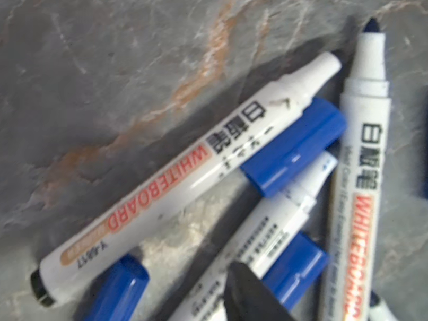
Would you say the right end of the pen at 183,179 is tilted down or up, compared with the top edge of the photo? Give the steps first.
Ends: right 338,58; left 35,295
Result: Up
